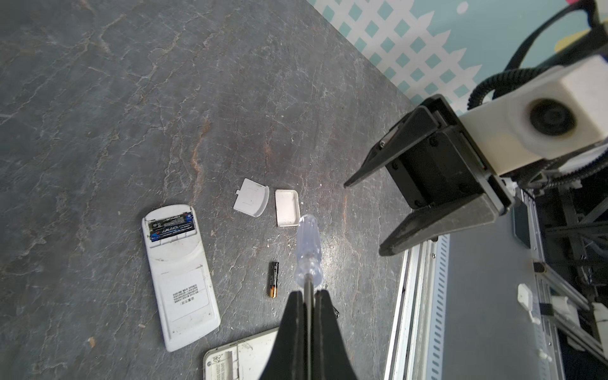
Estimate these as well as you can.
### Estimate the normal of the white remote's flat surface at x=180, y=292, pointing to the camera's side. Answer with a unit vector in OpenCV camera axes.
[0.44, -0.33, -0.84]

